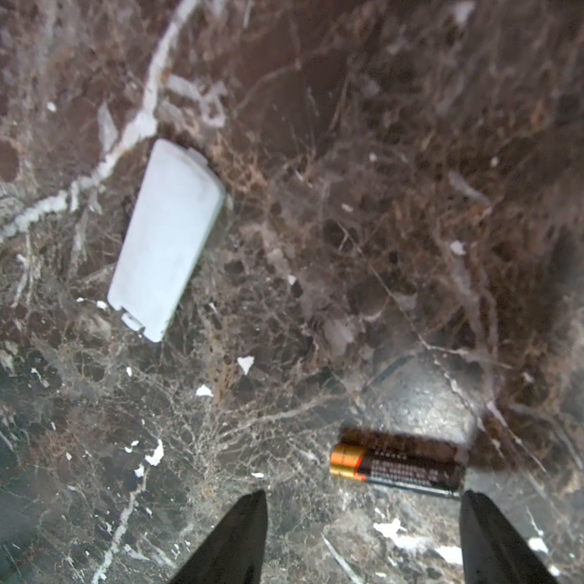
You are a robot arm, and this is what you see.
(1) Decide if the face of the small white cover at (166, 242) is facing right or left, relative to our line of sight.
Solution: left
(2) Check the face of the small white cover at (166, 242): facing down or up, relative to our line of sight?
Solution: down
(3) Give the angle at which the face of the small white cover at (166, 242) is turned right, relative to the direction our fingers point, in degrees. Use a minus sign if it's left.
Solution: -17
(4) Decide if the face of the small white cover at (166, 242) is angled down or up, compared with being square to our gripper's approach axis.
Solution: up
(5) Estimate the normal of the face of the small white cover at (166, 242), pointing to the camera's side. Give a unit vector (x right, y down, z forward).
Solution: (-0.46, 0.23, -0.86)
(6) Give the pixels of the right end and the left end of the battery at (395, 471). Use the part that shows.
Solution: (463, 485) and (330, 458)
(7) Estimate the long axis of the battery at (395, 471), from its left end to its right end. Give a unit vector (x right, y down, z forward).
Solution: (0.88, 0.04, -0.48)
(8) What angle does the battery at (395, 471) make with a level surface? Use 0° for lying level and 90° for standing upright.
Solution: 3 deg
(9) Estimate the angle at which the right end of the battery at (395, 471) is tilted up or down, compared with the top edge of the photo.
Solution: down by 11 deg
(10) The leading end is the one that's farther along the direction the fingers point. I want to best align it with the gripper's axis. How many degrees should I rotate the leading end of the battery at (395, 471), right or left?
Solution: turn it right by 73 deg
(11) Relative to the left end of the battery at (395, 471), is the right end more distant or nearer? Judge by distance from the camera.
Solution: nearer
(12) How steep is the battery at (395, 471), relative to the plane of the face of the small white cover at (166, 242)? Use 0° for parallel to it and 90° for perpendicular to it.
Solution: 1 deg
